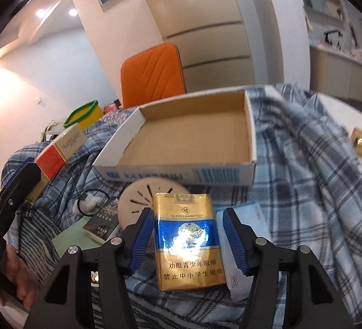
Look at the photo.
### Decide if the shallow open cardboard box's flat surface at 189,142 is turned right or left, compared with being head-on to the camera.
left

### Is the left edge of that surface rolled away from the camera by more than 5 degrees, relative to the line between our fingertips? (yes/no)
yes

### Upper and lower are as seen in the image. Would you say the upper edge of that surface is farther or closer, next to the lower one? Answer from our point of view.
farther

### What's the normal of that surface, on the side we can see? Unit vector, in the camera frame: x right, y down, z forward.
x=-0.31, y=-0.66, z=-0.69

